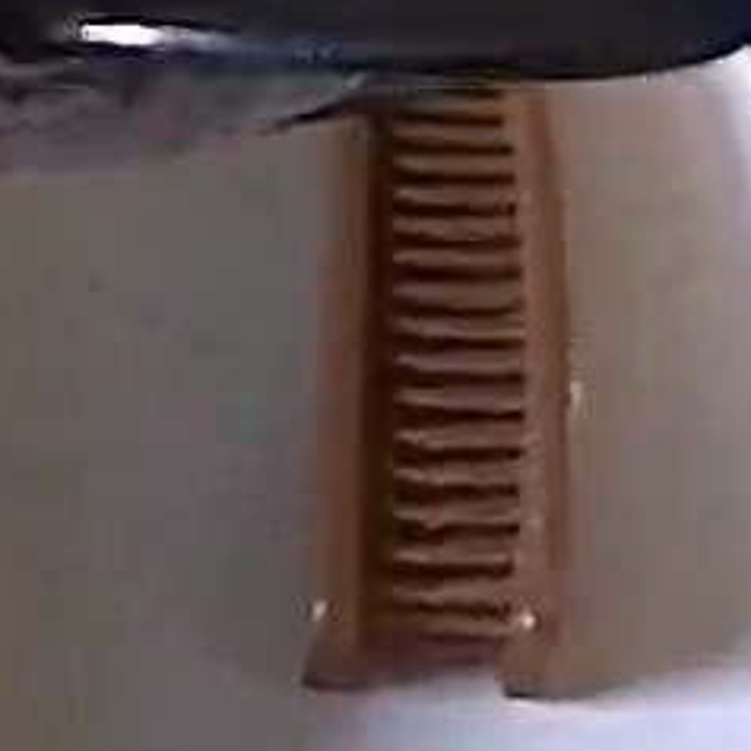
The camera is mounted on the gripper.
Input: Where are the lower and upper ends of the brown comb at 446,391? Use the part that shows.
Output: 430,690 and 458,89
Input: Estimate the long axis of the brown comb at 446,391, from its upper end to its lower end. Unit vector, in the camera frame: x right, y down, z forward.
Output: (-0.06, 0.81, -0.58)
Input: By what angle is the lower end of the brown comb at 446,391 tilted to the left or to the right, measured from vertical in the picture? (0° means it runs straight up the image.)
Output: Left by 3°.
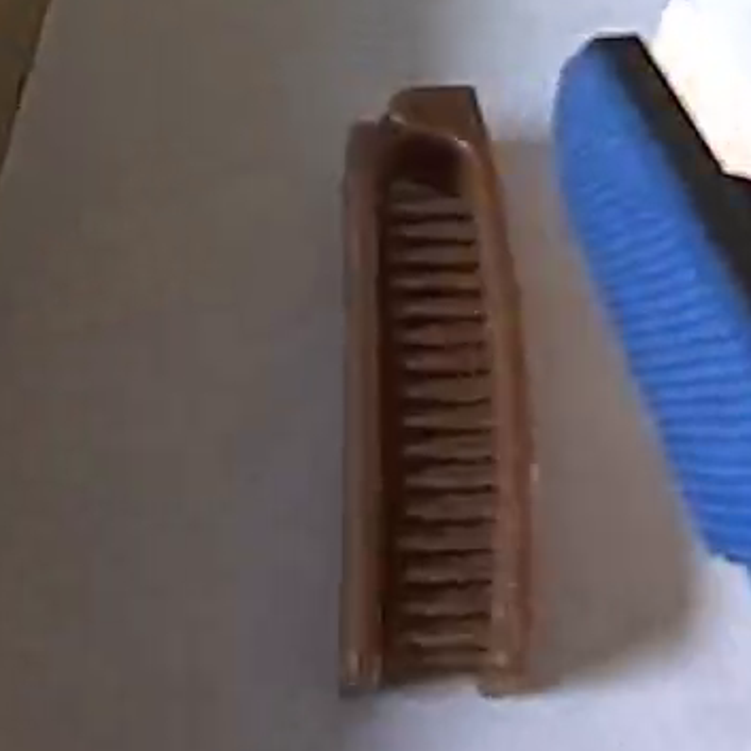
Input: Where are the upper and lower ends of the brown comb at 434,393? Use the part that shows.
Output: 413,88 and 446,694
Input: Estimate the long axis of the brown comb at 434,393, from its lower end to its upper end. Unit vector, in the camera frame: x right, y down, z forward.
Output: (-0.04, -0.88, 0.46)
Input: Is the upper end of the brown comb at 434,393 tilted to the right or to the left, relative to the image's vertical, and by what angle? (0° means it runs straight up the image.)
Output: Left by 3°.
